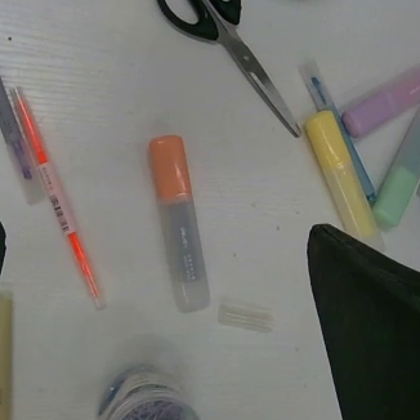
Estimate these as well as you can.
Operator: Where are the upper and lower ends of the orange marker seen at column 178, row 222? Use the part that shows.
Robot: column 162, row 136 and column 194, row 311
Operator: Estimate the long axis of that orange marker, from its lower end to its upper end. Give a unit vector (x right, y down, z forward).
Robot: (-0.18, -0.98, -0.11)
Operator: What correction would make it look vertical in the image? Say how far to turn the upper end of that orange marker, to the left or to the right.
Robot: turn it 11 deg right
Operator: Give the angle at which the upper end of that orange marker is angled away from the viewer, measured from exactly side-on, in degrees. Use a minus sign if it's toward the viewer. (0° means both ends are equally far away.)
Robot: -7
